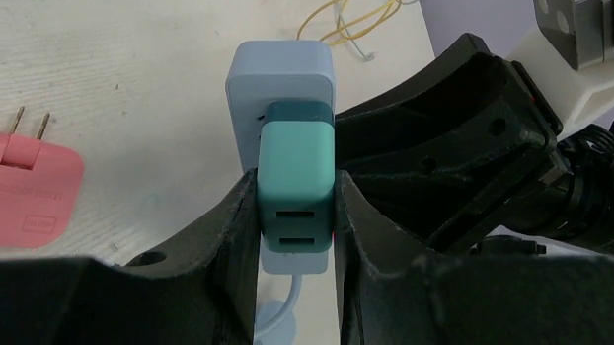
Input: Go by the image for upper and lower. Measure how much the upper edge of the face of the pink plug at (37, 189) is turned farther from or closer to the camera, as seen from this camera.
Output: Farther from the camera by 1 degree
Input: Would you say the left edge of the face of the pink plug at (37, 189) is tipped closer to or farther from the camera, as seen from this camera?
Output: Closer to the camera
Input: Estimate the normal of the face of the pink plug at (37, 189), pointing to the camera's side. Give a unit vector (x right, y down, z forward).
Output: x=0.72, y=-0.06, z=-0.69
